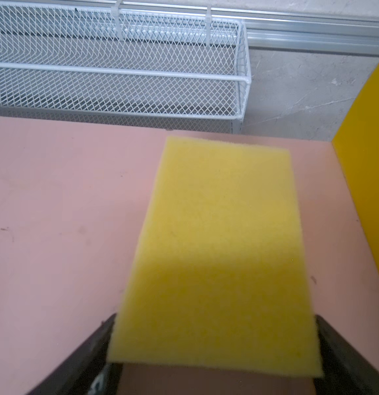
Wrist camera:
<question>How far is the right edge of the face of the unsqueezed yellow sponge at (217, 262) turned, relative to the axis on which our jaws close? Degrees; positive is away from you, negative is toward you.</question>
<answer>3</answer>
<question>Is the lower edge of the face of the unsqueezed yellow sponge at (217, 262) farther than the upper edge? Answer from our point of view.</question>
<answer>nope</answer>
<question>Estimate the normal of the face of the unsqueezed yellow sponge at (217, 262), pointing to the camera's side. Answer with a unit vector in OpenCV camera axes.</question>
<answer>(-0.04, -0.57, -0.82)</answer>
